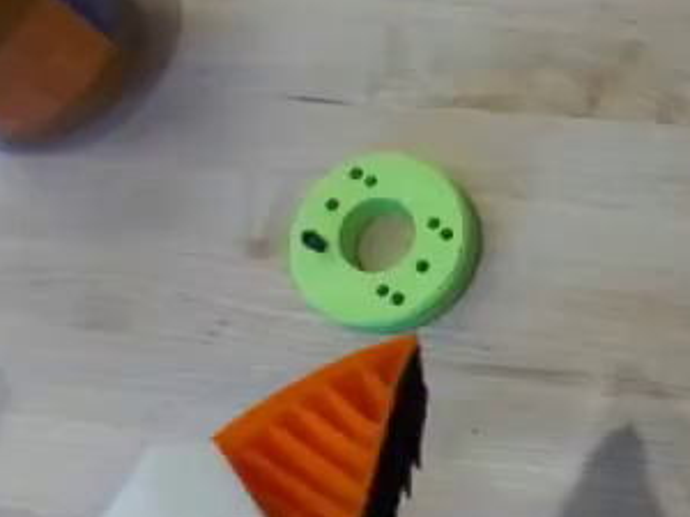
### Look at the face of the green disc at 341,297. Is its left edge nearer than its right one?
No

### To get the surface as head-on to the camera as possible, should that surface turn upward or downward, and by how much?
Turn it 16 deg down

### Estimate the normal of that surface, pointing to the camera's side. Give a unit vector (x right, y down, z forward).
(-0.40, -0.29, -0.87)

